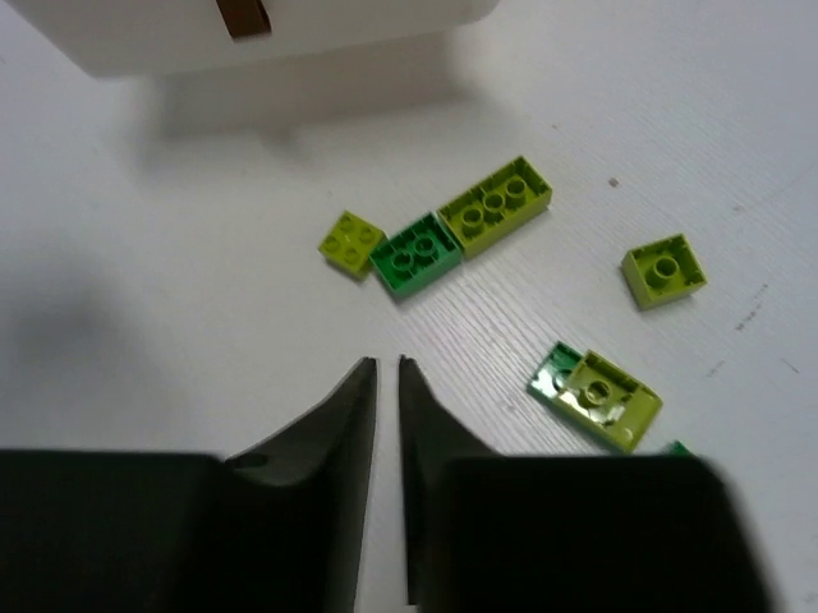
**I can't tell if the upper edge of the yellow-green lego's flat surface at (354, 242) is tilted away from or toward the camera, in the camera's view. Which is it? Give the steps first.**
Normal (right, down, forward): (-0.20, -0.26, -0.94)
Result: Away

